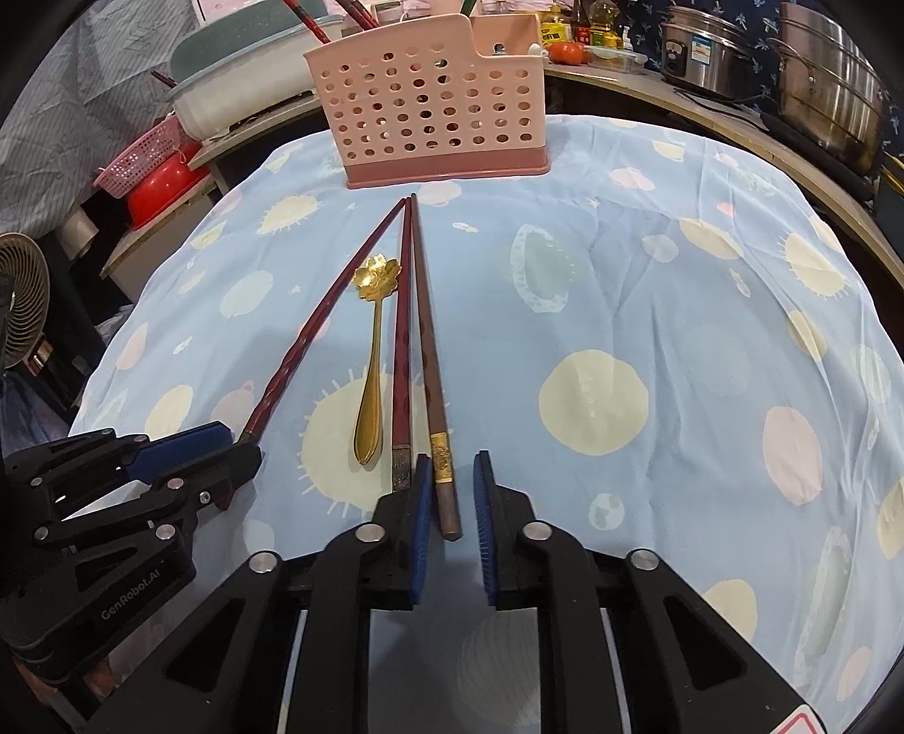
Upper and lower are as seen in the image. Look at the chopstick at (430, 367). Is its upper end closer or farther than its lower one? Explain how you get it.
Ends: upper (412, 194); lower (452, 540)
Axis, lower to upper (right, down, forward): x=-0.13, y=-0.80, z=0.59
Result: Farther

